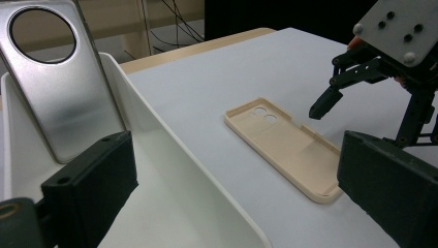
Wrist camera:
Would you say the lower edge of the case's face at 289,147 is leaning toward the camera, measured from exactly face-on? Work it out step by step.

Normal (right, down, forward): [0.05, -0.78, -0.63]
Result: yes

